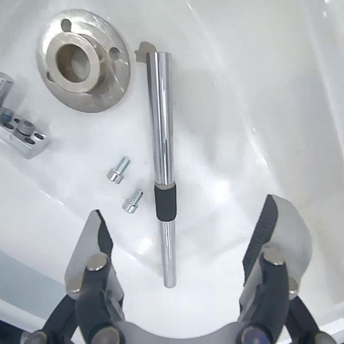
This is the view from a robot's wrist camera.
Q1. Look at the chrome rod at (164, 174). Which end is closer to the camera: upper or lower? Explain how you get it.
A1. Ends: upper (159, 51); lower (169, 288)
Axis, lower to upper (right, down, forward): [-0.02, -0.90, -0.44]
Result: The upper end.

